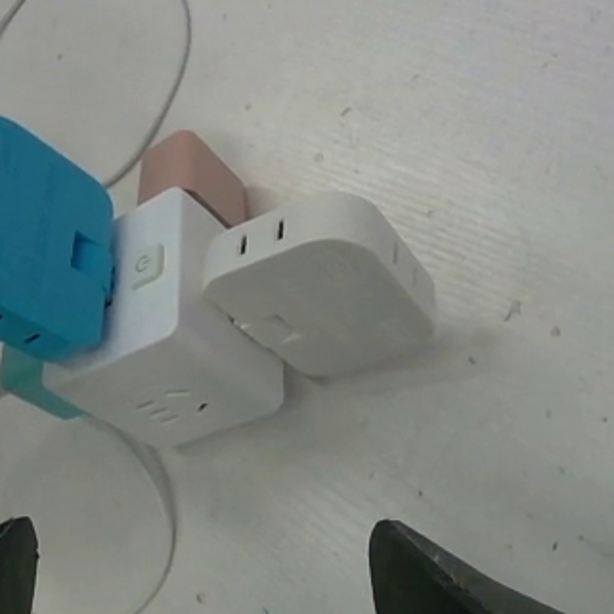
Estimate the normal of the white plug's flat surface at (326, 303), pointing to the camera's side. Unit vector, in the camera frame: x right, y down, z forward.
(0.02, 0.85, -0.52)
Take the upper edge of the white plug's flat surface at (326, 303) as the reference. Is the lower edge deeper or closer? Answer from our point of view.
deeper
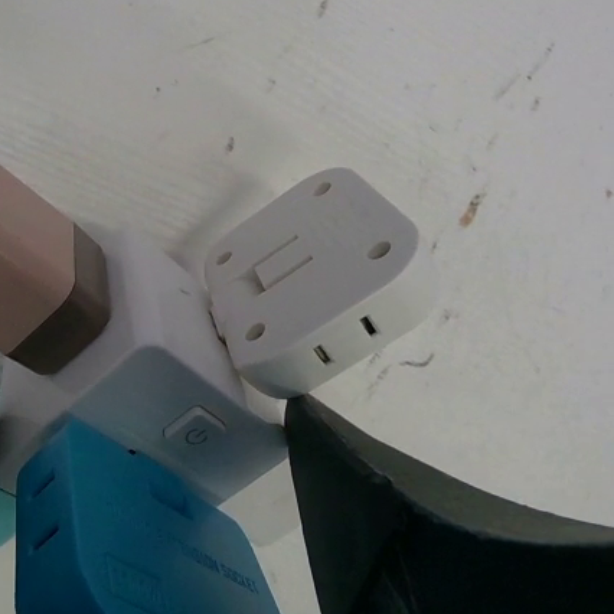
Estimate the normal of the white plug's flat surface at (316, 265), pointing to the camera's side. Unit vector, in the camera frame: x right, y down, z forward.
(-0.46, -0.60, -0.65)
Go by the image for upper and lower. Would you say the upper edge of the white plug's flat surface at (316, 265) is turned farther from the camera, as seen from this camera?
yes
